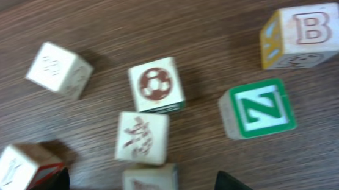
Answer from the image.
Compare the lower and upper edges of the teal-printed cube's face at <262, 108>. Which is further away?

upper

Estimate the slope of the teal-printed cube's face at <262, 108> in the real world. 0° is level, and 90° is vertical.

1 deg

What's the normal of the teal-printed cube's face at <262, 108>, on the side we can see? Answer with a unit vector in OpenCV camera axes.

(-0.05, -0.25, -0.97)

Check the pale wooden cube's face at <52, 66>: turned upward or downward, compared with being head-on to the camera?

up

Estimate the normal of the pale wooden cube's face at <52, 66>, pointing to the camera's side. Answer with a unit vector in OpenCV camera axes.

(0.00, -0.21, -0.98)

